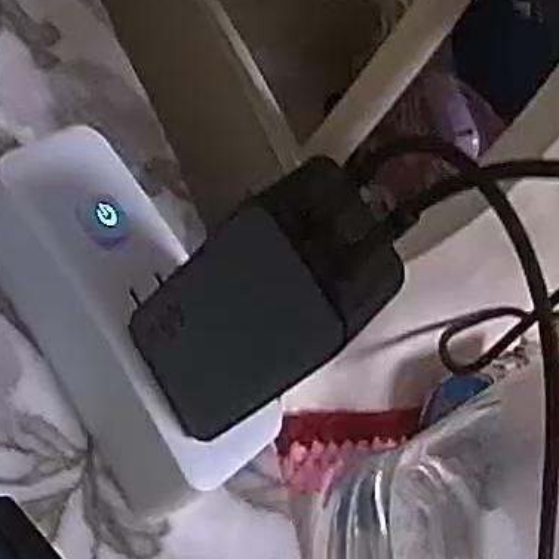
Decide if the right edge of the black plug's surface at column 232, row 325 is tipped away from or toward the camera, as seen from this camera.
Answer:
toward
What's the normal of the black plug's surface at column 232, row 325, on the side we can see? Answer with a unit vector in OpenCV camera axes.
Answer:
x=-0.50, y=0.37, z=-0.78
